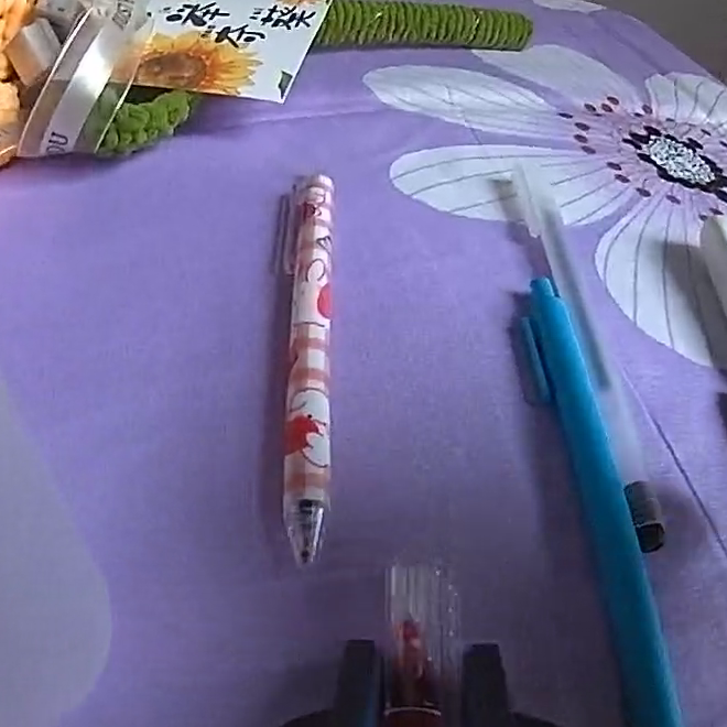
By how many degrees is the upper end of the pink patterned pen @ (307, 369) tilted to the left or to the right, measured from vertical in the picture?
1° right.

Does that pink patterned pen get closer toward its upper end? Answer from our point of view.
No.

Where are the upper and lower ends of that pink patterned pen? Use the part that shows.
(315, 174) and (307, 565)

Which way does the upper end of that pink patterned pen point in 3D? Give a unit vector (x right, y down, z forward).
(-0.03, -0.76, 0.65)

